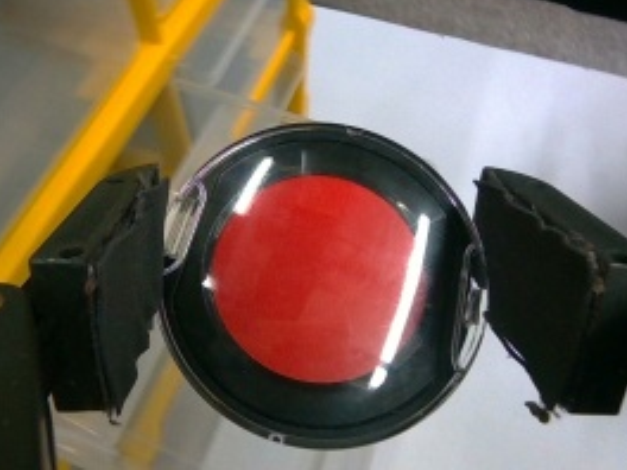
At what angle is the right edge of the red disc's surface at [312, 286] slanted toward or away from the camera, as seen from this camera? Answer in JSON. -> {"direction": "away", "degrees": 5}
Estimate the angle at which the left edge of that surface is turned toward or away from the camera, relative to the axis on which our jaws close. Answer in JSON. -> {"direction": "toward", "degrees": 1}
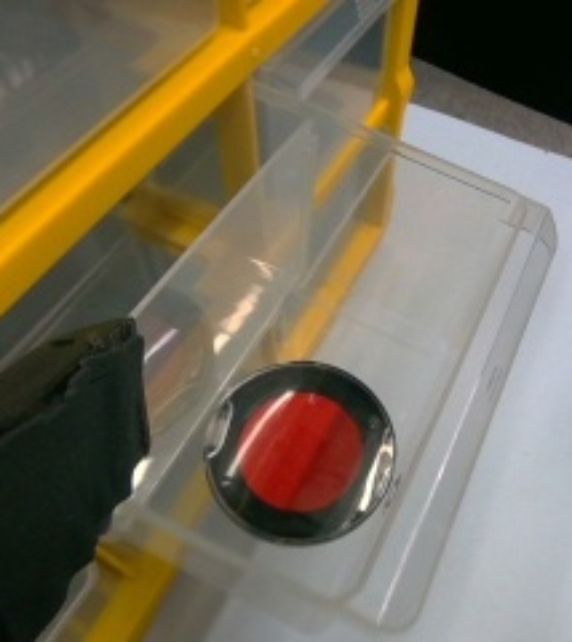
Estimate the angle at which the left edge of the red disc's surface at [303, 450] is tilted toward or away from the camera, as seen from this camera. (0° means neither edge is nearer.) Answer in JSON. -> {"direction": "toward", "degrees": 2}
